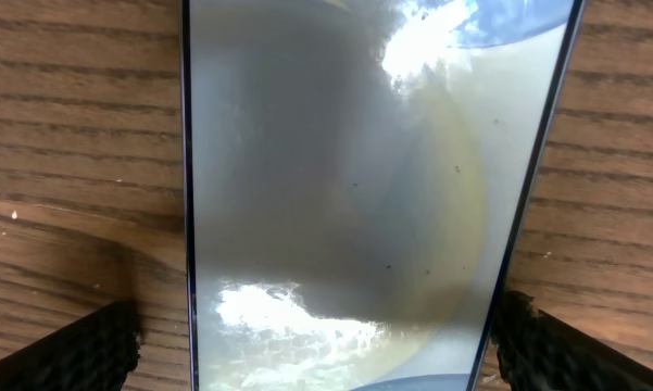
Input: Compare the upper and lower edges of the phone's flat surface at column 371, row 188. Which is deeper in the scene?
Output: Lower
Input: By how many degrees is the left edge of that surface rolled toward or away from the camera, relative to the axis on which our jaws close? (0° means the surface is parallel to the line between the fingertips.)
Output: 1° away
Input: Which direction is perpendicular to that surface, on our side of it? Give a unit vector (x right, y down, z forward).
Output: [0.03, 0.28, -0.96]
